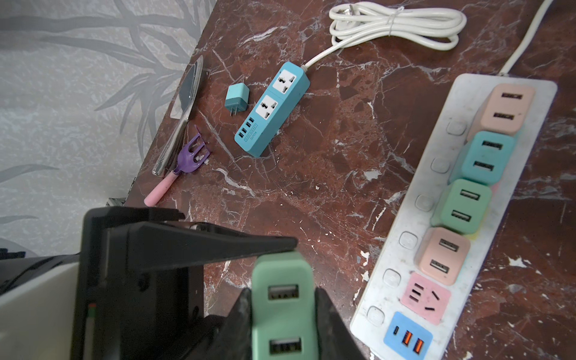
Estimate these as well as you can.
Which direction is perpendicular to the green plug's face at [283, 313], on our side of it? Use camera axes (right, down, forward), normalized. x=0.08, y=-0.19, z=-0.98
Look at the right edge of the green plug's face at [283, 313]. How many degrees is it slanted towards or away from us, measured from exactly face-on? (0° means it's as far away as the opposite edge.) Away by 4°.
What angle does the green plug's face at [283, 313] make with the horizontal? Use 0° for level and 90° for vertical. 30°.
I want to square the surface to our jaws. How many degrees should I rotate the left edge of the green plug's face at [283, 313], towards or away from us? Turn it away from us by 2°.
